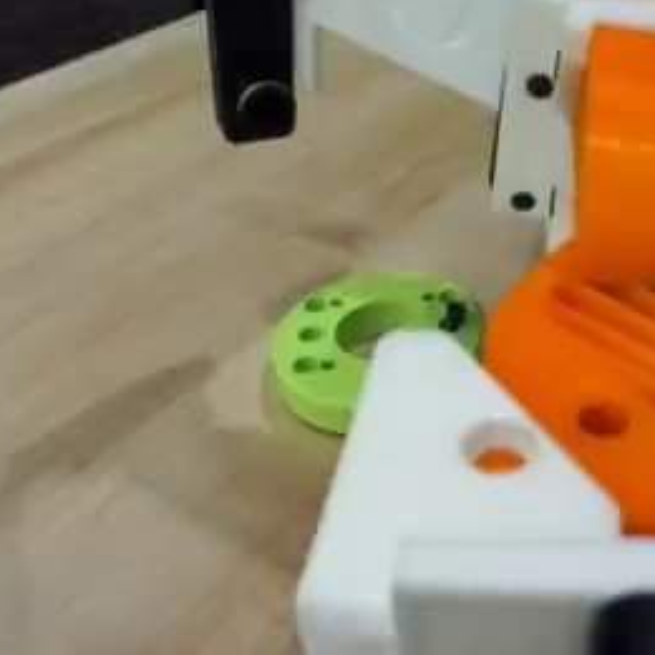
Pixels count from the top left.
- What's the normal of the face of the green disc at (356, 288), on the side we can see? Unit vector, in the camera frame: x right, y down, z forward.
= x=-0.13, y=-0.76, z=-0.64
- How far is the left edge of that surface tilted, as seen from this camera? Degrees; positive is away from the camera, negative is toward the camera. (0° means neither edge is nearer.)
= 10
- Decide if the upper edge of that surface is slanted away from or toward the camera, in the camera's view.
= Away from the camera
